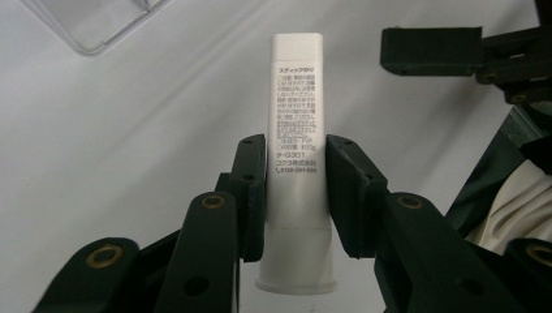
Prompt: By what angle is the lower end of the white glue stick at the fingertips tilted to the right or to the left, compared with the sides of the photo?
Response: 0 degrees

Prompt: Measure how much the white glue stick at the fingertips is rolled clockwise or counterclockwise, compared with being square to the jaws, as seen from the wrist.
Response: CW by 1 degree

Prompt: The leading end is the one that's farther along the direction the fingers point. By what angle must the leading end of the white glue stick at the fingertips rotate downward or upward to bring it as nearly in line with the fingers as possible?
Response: Turn it down by 59 degrees

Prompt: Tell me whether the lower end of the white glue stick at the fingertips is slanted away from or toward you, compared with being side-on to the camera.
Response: Toward

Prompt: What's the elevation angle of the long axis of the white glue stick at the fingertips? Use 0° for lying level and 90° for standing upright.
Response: 5 degrees

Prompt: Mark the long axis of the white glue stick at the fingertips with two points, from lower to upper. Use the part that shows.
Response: column 297, row 294 and column 296, row 34

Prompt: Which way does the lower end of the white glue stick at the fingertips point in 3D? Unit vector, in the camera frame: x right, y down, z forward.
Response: [-0.01, 0.97, -0.23]

